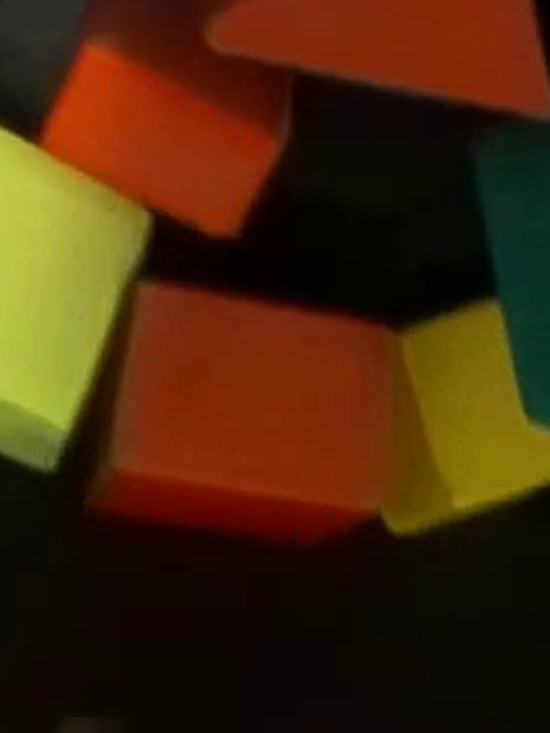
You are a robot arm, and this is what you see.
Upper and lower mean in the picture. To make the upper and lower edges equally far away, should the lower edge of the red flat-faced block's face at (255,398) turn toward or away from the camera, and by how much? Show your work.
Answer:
Normal (right, down, forward): [0.21, -0.20, -0.96]
Result: Turn it 11° away from the camera.
